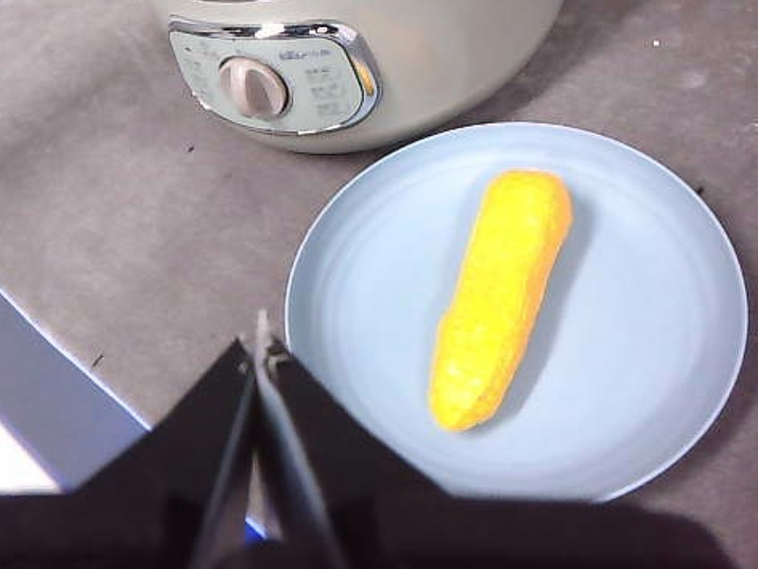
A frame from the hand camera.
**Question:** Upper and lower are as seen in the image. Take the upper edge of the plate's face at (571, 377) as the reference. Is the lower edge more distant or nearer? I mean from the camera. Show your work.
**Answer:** Normal (right, down, forward): (-0.20, -0.47, -0.86)
Result: nearer

